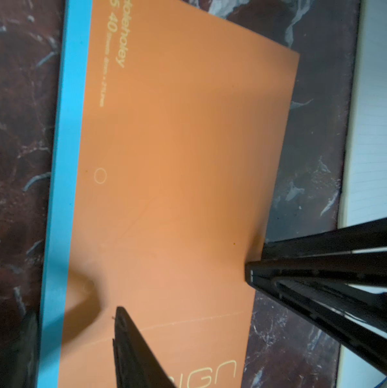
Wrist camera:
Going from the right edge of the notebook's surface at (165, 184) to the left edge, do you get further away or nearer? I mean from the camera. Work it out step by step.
Normal (right, down, forward): [0.77, 0.11, -0.63]
Result: nearer
